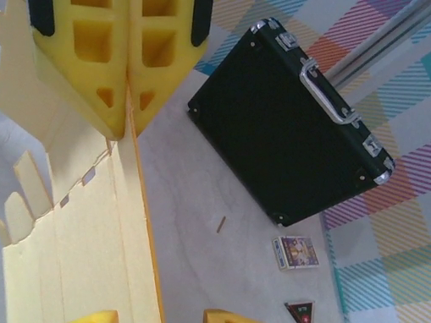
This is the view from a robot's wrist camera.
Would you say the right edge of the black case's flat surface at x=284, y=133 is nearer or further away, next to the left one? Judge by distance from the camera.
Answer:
nearer
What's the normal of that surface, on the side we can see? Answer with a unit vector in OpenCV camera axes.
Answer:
(-0.56, 0.39, -0.73)
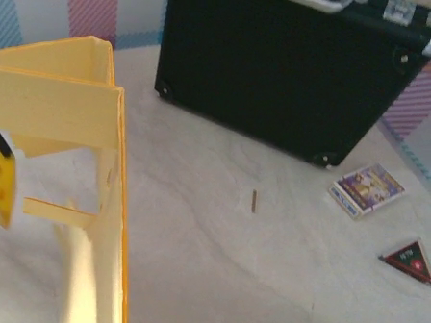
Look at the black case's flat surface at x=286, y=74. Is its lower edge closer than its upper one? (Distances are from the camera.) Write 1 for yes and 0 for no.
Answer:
0
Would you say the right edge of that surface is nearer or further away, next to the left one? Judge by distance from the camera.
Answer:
nearer
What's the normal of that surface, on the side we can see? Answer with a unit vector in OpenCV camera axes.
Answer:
(-0.37, 0.67, -0.65)
